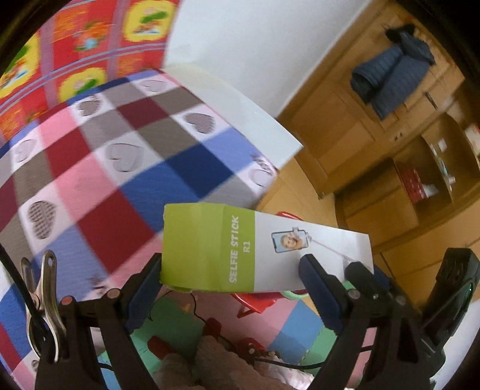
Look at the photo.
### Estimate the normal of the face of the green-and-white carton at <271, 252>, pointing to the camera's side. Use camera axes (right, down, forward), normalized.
[0.44, -0.47, -0.77]

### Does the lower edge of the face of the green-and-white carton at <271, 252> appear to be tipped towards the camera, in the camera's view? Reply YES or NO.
YES

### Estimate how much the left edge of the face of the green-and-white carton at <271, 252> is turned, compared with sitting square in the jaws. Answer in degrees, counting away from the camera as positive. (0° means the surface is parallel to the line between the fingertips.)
-23

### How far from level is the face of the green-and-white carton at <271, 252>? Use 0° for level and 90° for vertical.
2°

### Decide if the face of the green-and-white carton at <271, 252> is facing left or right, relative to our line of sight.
right

